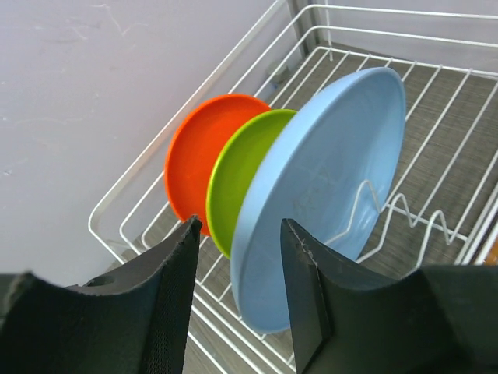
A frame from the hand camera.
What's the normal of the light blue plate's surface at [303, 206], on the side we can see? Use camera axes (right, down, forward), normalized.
(0.74, 0.34, -0.58)
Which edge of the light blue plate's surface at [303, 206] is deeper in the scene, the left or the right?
right
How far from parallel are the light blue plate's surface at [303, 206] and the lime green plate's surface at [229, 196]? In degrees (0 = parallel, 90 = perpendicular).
10°
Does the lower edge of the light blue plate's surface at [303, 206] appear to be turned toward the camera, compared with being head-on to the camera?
no
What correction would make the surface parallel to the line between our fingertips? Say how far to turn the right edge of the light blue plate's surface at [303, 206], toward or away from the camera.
turn it toward the camera by 47°
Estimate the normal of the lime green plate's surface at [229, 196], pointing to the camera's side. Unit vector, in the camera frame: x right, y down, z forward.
(0.68, 0.22, -0.70)
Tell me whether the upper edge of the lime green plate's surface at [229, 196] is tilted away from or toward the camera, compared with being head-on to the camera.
toward
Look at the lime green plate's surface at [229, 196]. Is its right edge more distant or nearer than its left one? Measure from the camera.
more distant
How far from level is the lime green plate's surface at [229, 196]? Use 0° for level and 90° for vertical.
78°
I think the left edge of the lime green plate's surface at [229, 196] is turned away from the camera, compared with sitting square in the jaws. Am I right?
no
